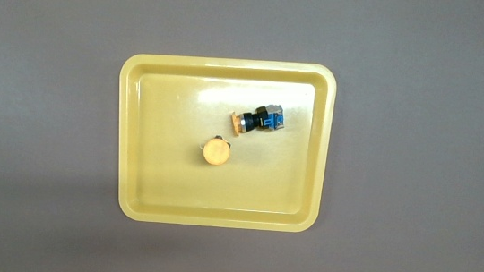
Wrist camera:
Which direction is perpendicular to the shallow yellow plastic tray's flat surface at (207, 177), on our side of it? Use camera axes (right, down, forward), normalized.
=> x=0.06, y=0.02, z=-1.00
